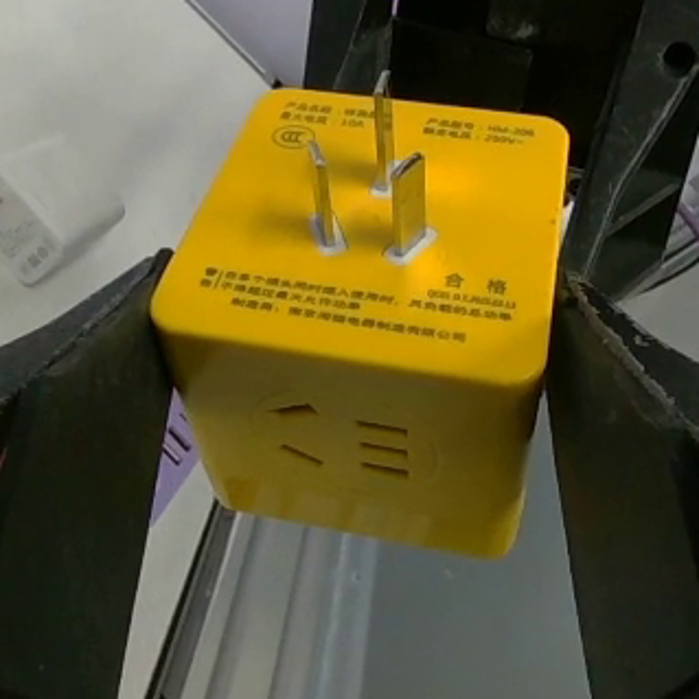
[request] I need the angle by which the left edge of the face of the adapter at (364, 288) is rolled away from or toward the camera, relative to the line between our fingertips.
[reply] away by 1 degree
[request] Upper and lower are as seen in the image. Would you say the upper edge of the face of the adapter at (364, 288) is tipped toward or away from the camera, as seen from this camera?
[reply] away
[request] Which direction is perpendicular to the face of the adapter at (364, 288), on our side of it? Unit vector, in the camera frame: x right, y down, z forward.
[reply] [-0.06, -0.61, -0.79]
